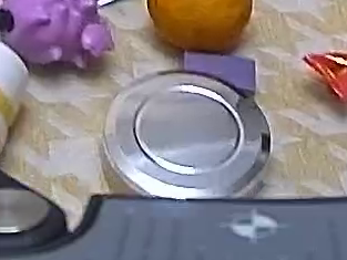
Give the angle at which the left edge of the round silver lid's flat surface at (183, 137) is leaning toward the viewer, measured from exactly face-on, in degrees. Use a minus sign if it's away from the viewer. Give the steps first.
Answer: Normal (right, down, forward): [0.08, -0.57, -0.82]
Result: 6
